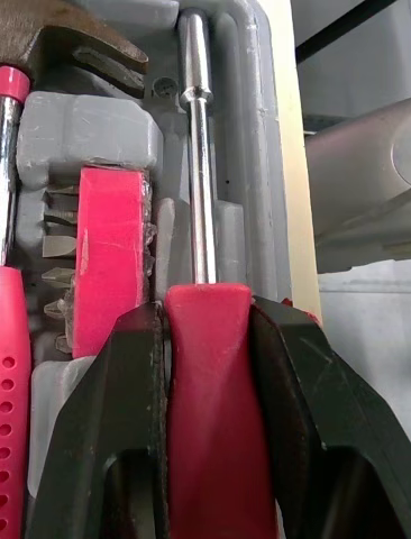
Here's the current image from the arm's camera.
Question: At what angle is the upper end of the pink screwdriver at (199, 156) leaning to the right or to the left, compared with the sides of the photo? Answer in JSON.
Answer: {"direction": "left", "degrees": 3}

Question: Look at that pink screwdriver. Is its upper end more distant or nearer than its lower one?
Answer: More distant

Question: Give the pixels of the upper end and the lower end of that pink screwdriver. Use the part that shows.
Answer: (191, 11) and (206, 283)

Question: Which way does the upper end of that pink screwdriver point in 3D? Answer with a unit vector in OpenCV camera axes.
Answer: (-0.05, -0.94, 0.32)

